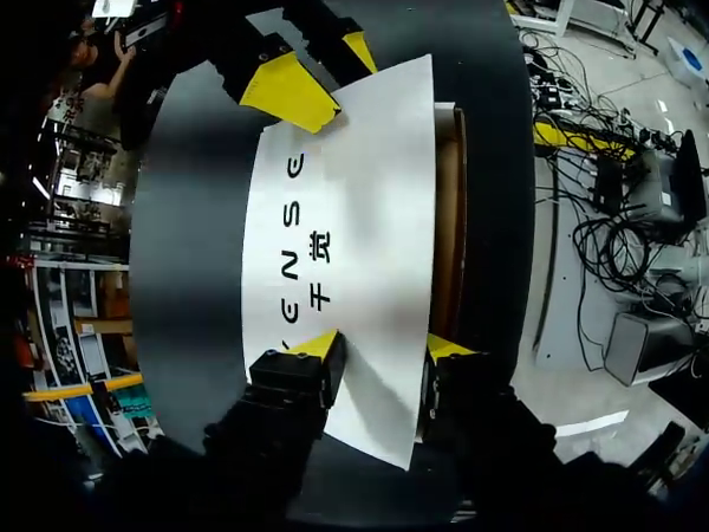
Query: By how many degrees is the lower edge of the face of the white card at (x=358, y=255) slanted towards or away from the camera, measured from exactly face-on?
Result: 0°.
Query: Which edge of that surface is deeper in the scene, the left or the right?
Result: Left.
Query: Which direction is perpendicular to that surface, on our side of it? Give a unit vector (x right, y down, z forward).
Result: [-0.61, 0.04, -0.79]
